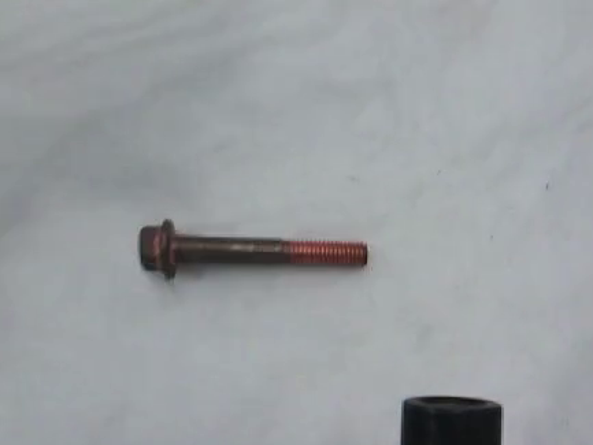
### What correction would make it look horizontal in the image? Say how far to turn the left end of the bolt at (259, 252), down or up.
Turn it down by 1°

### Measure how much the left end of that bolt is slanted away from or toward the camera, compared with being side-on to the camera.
Toward the camera by 2°

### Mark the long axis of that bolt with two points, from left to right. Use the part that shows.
(140, 249) and (367, 255)

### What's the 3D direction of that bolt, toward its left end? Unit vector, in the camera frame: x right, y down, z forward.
x=-1.00, y=-0.02, z=-0.09

